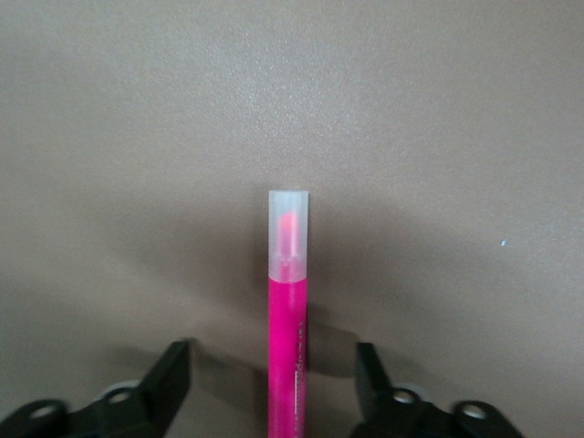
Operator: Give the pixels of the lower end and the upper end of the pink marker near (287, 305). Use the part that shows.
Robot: (286, 437) and (289, 190)
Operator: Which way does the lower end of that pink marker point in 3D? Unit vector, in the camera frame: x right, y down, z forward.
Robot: (-0.01, 1.00, 0.08)
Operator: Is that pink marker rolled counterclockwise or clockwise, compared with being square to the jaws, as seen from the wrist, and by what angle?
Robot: 2° clockwise
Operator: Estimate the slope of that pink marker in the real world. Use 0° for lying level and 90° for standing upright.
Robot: 3°
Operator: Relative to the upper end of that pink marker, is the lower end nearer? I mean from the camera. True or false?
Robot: False
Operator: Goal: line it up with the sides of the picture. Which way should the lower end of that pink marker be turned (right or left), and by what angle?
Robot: Turn it 1° right
